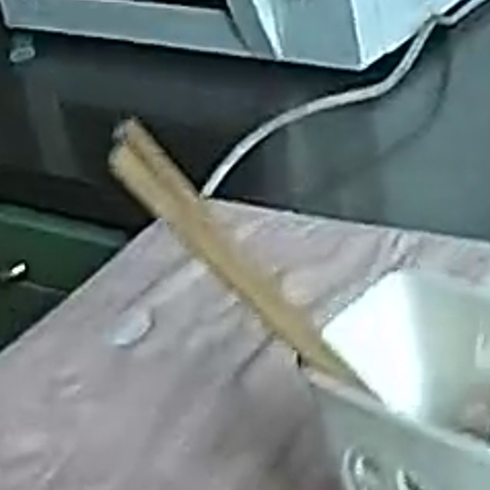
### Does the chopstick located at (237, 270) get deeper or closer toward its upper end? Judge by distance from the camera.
Closer

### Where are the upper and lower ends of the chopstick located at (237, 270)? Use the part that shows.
(112, 135) and (365, 402)

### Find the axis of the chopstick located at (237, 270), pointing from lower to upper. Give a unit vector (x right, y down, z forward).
(-0.64, -0.67, -0.38)

